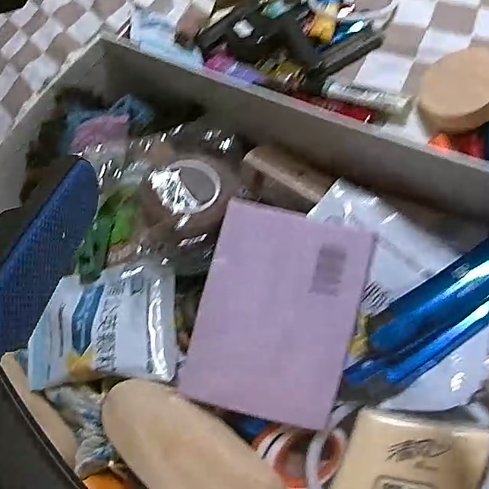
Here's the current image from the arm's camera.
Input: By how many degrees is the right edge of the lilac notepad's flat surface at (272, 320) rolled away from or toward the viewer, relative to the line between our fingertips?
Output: Toward by 4°
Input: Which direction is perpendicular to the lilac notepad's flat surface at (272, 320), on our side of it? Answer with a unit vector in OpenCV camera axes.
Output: x=-0.17, y=-0.05, z=-0.98
